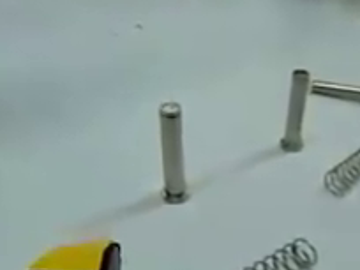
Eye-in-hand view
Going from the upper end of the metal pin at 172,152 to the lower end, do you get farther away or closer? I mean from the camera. farther away
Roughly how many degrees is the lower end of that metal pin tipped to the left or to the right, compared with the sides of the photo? right by 4 degrees
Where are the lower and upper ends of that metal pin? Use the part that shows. 177,202 and 169,103
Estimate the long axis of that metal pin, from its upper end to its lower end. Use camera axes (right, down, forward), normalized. (0.03, 0.84, 0.55)
